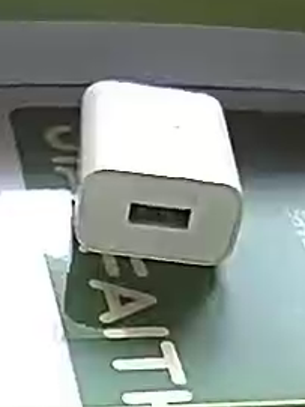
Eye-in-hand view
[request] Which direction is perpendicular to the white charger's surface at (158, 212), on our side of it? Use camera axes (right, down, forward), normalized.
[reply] (0.06, 0.47, -0.88)
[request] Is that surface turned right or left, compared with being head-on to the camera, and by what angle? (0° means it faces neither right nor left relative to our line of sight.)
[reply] Right by 4 degrees.
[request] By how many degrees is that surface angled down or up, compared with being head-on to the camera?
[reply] Down by 29 degrees.
